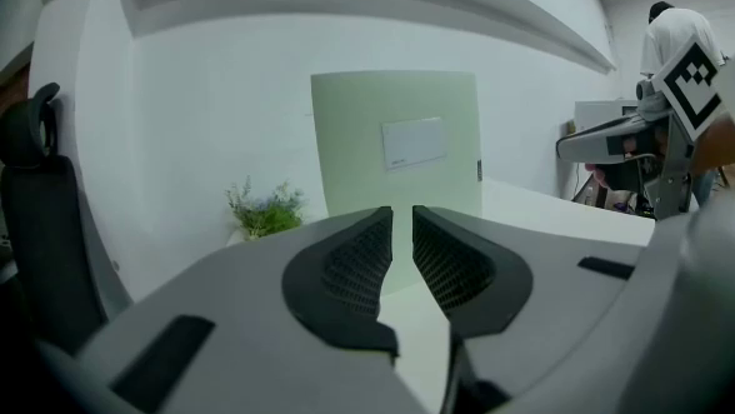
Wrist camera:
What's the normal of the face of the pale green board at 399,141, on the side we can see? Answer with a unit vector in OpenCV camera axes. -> [0.25, 0.42, -0.87]
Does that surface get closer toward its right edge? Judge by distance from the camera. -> No.
